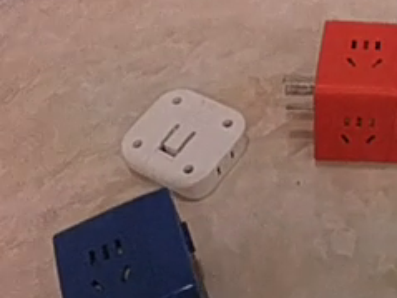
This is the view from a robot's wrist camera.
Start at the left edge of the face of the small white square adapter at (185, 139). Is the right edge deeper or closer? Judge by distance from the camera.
closer
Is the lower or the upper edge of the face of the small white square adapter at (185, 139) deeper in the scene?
the upper edge
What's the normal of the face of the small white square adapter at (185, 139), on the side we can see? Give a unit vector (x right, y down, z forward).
x=-0.20, y=-0.61, z=-0.77
